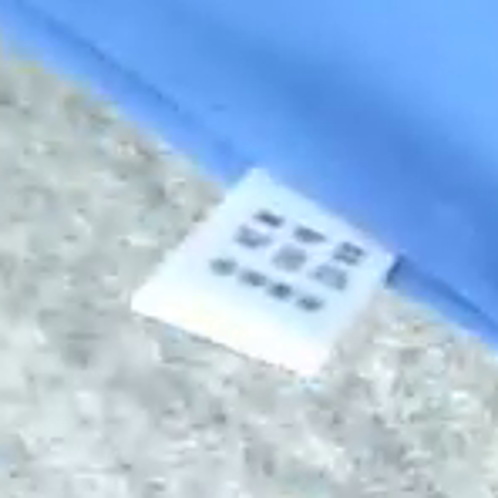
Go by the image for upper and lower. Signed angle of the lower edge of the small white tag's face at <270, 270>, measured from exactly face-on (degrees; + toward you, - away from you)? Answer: 40
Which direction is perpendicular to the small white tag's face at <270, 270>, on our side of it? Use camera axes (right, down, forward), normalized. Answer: x=0.21, y=-0.63, z=-0.75
